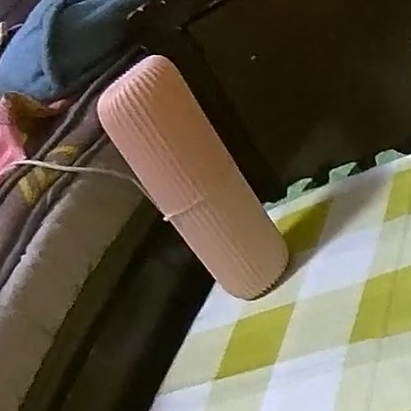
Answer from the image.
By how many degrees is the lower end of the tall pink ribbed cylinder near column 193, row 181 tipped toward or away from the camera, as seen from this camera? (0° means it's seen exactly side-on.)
Away by 19°
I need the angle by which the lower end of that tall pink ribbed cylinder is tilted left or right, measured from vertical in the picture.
Right by 33°
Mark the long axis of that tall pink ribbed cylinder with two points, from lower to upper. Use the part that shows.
column 268, row 290 and column 125, row 72
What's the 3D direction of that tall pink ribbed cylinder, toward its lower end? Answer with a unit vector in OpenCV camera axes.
(0.56, 0.75, 0.34)
